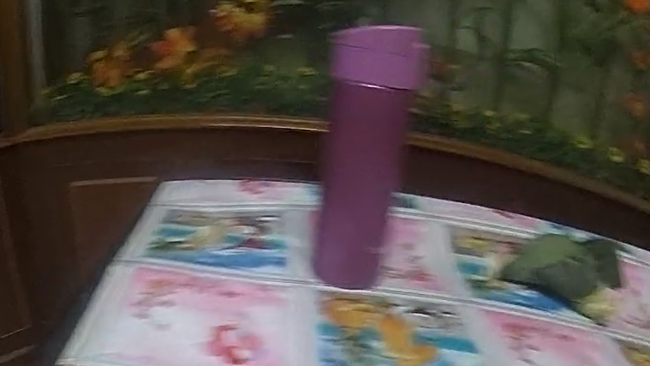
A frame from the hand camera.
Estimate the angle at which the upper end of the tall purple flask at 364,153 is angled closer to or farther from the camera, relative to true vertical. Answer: 2 deg closer to the camera.
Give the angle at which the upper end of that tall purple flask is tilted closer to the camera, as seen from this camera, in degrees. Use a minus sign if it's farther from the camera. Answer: 15
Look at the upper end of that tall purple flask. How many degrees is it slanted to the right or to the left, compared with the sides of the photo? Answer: 8 deg to the right.
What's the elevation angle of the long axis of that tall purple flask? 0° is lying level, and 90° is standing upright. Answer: 87 deg.
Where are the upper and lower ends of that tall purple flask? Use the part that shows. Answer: 381,21 and 343,288
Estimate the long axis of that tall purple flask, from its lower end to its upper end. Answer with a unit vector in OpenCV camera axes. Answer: (0.12, -0.95, -0.31)
